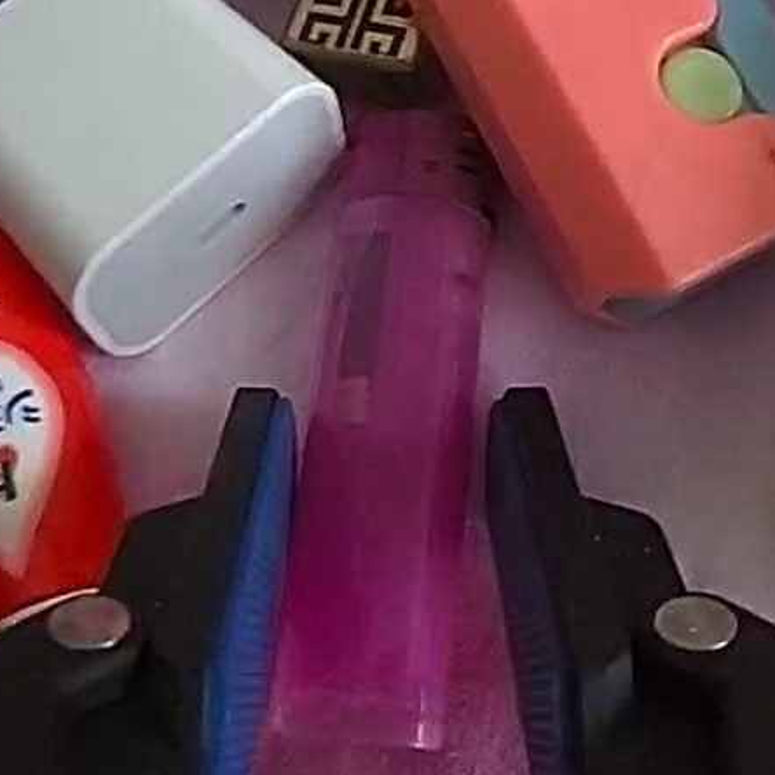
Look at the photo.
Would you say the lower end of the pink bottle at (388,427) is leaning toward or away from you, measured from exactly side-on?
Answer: toward me
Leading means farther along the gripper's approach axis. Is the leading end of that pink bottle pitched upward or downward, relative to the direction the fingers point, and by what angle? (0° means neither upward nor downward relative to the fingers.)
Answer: upward by 44 deg
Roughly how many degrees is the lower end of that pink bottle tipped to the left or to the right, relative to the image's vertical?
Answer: to the left by 7 deg
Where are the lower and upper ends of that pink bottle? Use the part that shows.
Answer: (349,743) and (424,109)
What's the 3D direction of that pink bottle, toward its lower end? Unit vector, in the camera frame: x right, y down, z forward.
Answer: [-0.11, 0.94, -0.31]
